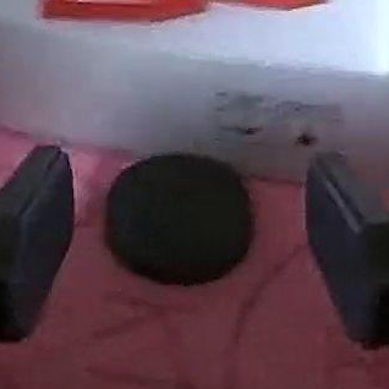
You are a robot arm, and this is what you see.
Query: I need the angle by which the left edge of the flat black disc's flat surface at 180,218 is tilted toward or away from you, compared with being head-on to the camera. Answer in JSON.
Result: {"direction": "toward", "degrees": 1}
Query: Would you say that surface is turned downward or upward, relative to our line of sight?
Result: up
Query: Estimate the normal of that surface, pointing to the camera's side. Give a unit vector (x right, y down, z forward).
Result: (0.03, -0.59, -0.81)
